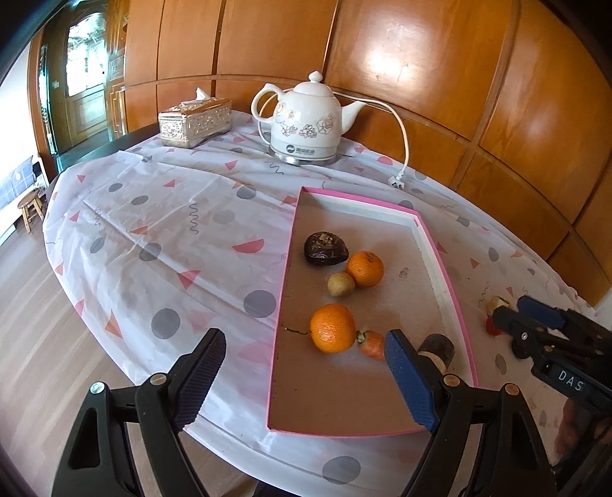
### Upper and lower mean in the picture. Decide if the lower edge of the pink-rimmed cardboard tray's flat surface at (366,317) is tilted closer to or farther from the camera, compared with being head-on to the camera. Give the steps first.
Normal (right, down, forward): (0.16, -0.71, -0.69)
Result: Closer

